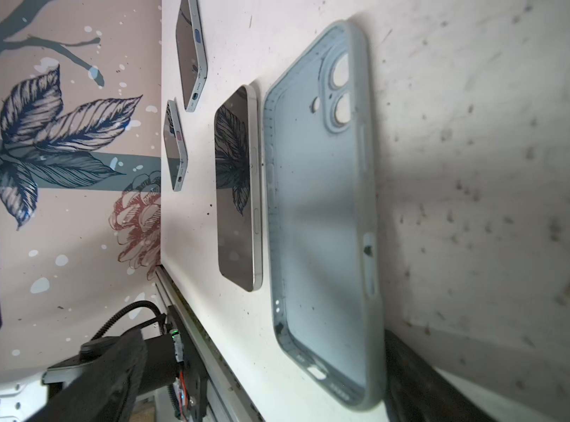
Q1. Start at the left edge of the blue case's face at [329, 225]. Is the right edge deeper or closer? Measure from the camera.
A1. Closer.

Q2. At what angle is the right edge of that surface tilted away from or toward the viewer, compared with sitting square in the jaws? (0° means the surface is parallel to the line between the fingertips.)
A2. 61 degrees toward.

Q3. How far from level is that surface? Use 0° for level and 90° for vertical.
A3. 2 degrees.

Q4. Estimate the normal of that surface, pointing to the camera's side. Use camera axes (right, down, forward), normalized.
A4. [-0.82, 0.01, -0.58]

